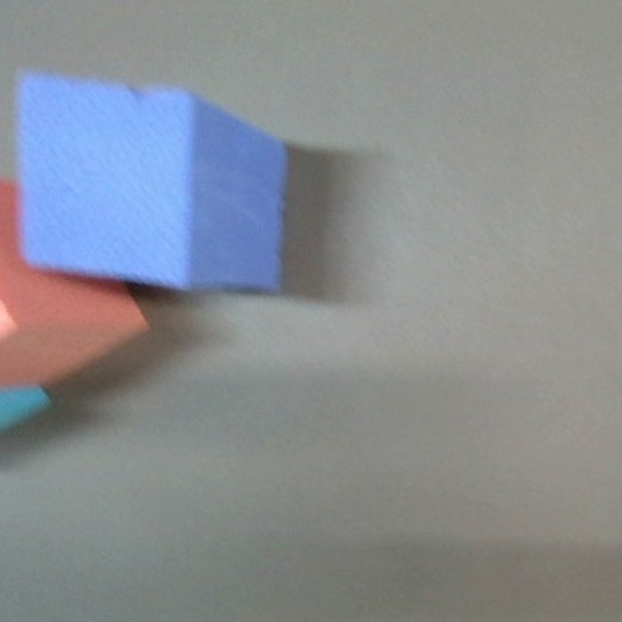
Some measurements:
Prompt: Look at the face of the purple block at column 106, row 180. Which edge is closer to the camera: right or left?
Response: the right edge

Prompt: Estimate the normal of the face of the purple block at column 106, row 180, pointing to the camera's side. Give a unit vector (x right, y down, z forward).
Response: (-0.45, 0.00, -0.89)

